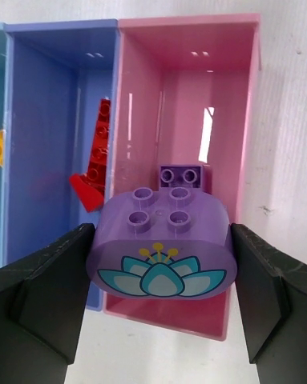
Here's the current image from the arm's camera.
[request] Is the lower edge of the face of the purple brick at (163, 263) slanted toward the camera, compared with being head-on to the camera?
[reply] no
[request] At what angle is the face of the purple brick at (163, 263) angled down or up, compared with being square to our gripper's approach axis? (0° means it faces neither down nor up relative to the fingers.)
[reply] 15 degrees up
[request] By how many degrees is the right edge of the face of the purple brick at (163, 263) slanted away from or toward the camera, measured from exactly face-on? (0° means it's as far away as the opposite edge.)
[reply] 4 degrees toward
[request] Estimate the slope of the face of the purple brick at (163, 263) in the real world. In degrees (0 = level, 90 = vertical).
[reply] 33 degrees
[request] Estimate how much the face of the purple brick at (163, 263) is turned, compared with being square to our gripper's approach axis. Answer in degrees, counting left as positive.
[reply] 2
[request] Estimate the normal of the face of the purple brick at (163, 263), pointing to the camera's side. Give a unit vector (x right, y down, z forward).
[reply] (-0.08, 0.57, -0.82)
